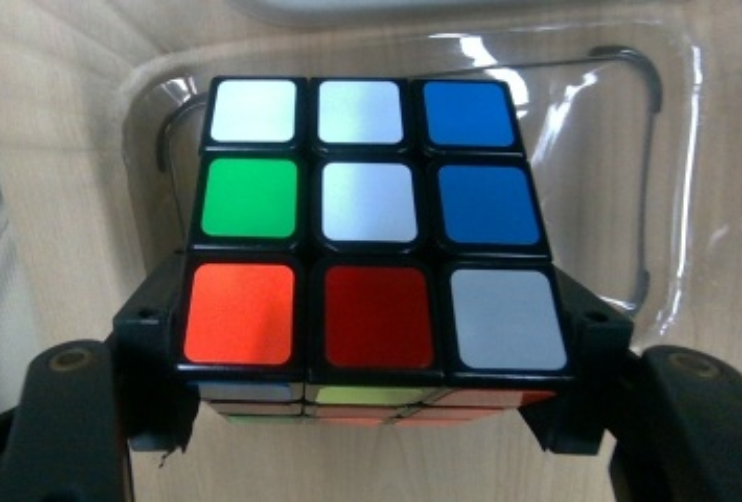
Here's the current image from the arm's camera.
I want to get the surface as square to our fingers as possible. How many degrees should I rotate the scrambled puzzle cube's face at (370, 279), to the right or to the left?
Turn it to the right by 1°.
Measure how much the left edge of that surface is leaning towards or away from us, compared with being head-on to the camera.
Towards us by 8°.
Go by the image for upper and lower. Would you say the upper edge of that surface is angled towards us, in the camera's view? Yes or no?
No.
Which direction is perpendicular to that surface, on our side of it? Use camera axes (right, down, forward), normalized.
(0.13, -0.43, -0.90)
